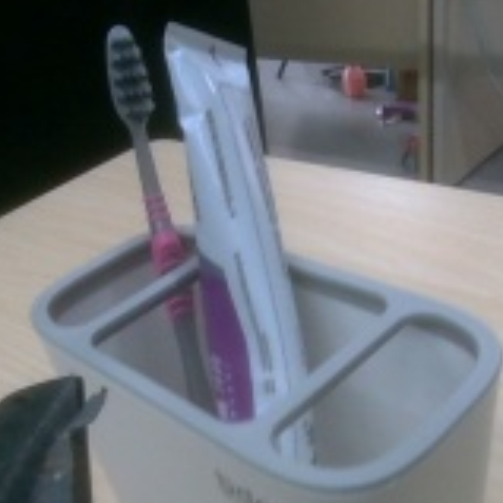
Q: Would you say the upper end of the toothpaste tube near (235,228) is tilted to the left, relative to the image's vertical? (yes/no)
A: Yes
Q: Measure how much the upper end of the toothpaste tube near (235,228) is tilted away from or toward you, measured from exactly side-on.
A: 2° away from me
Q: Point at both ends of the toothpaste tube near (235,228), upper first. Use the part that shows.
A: (197,19) and (270,415)
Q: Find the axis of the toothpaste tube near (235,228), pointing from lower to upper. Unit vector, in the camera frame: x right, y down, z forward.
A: x=-0.18, y=-0.98, z=-0.01
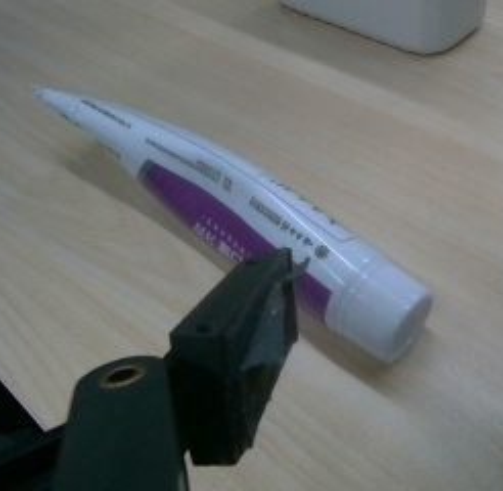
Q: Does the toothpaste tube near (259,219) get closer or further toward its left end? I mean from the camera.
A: Further
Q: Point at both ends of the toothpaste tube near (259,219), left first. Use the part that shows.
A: (46,79) and (424,328)
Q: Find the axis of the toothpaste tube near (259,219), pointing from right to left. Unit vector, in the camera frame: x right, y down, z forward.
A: x=-0.65, y=-0.48, z=0.59
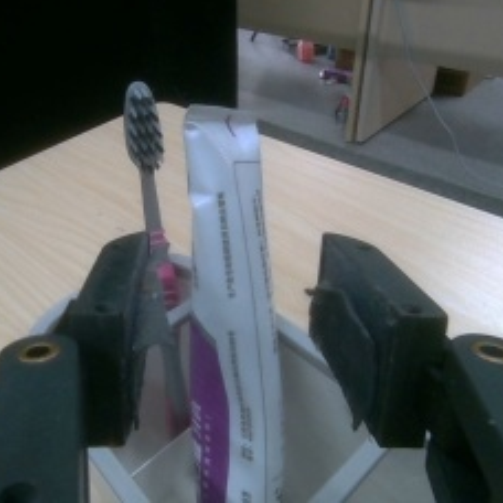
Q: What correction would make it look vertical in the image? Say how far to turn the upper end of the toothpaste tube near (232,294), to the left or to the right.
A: Turn it 3° to the right
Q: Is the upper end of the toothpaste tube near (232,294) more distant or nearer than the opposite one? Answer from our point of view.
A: Nearer
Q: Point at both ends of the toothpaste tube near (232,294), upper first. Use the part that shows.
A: (221,104) and (243,502)
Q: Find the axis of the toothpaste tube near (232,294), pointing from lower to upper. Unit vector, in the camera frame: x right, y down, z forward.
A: x=-0.04, y=-0.97, z=-0.22
